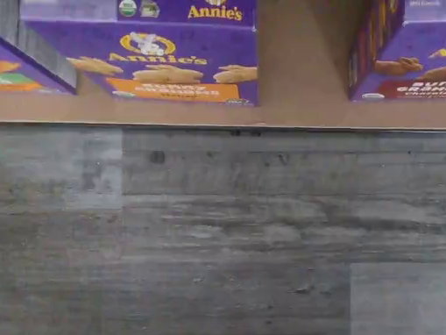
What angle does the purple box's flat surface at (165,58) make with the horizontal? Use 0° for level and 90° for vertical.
90°
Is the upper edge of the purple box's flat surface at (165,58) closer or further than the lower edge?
Closer
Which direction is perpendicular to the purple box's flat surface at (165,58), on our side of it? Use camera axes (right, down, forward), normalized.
[-0.03, 0.99, -0.12]
